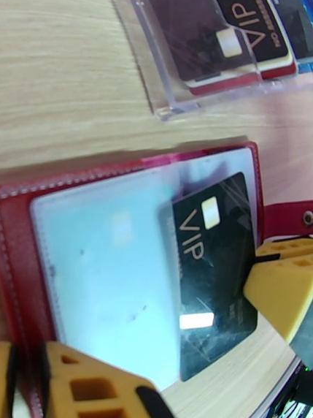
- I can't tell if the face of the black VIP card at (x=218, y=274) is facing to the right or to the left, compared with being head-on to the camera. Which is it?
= To the right.
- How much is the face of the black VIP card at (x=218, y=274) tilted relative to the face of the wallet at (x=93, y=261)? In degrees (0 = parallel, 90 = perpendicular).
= 7 degrees.
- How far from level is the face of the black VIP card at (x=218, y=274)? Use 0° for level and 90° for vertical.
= 11 degrees.
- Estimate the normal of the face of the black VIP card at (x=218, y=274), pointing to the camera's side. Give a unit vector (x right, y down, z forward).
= (0.54, 0.06, -0.84)
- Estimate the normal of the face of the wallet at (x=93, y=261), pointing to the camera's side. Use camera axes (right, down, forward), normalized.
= (0.64, 0.01, -0.77)
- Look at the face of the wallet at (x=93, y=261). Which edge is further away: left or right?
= The right edge.
